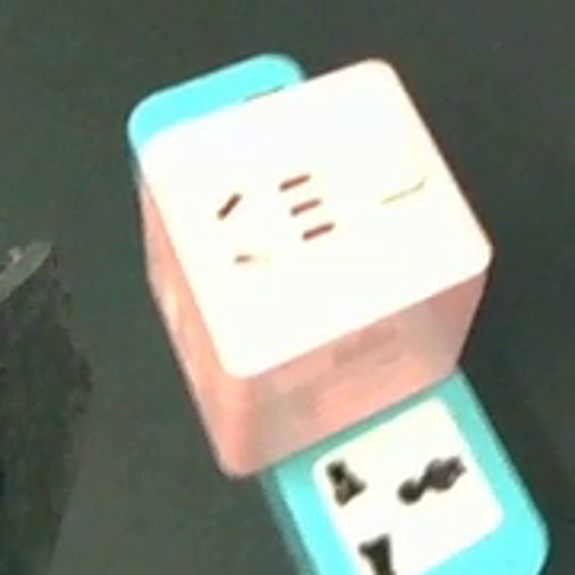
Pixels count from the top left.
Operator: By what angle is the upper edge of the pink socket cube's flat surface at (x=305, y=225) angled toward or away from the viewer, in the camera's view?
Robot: 27° away
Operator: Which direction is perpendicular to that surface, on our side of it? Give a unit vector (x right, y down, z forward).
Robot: (0.01, -0.42, -0.91)
